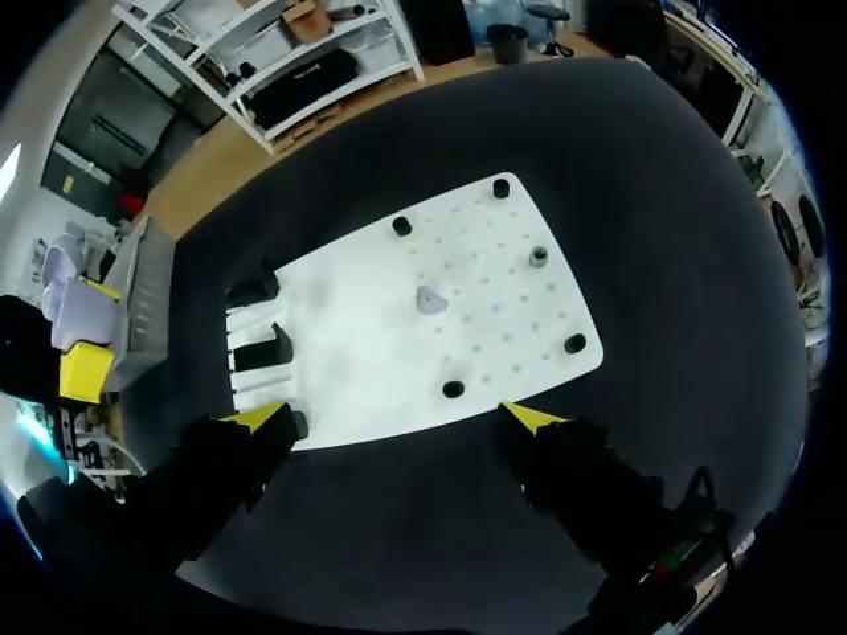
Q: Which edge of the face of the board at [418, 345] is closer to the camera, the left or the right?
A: right
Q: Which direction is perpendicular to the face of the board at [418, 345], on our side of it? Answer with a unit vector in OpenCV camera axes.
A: [-0.24, -0.22, -0.95]
